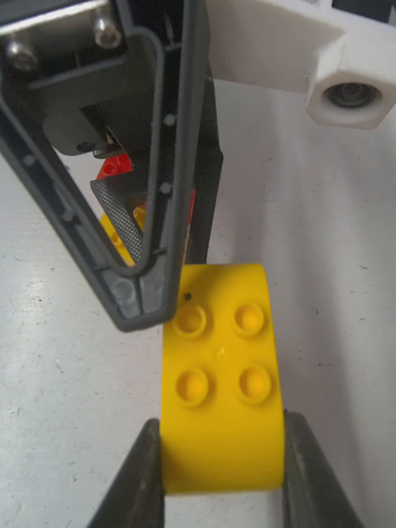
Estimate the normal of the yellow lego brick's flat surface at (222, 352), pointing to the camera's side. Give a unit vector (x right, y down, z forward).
x=0.04, y=-0.36, z=-0.93
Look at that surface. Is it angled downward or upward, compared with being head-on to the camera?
Upward.
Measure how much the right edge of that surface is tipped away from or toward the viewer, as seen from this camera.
Away from the viewer by 6 degrees.
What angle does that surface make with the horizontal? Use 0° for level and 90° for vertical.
4 degrees.
